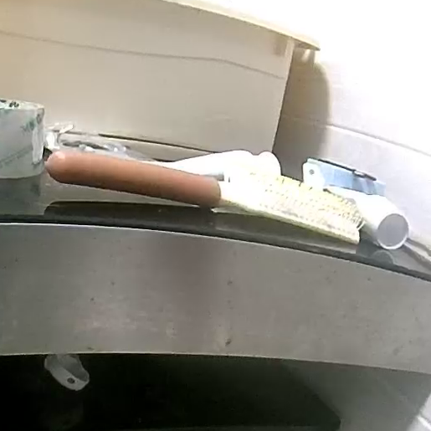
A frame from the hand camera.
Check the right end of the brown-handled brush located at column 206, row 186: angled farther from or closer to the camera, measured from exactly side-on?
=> Farther.
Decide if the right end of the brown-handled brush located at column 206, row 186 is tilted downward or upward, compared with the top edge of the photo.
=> Down.
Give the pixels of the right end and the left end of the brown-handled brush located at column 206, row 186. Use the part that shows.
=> column 361, row 221 and column 46, row 170
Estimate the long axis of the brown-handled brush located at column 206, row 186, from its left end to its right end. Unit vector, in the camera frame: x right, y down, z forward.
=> x=0.88, y=0.09, z=0.47
